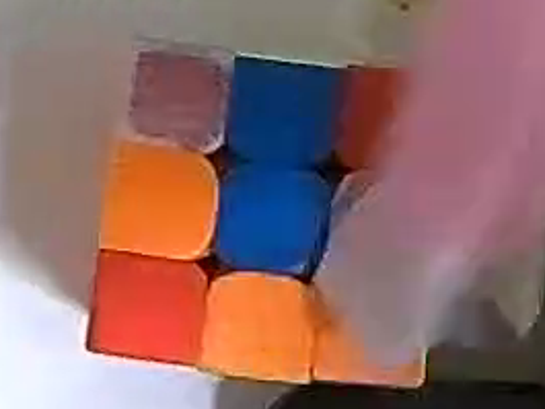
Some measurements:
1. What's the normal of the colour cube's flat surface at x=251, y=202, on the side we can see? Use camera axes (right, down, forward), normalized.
x=0.06, y=-0.05, z=-1.00
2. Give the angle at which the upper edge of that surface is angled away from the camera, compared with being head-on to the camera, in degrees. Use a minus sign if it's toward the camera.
3
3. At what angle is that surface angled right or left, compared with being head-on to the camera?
Right by 3°.
